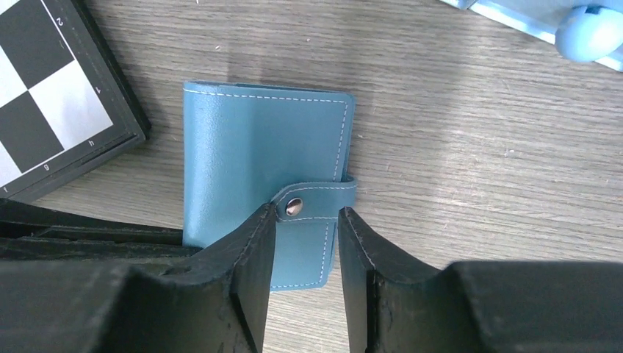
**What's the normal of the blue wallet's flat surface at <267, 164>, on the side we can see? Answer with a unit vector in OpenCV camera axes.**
x=0.29, y=0.33, z=-0.90

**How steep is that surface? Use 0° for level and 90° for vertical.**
27 degrees

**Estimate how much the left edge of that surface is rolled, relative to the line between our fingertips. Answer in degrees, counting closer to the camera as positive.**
17

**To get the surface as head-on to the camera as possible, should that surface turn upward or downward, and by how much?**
turn it 17 degrees up

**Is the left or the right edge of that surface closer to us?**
left

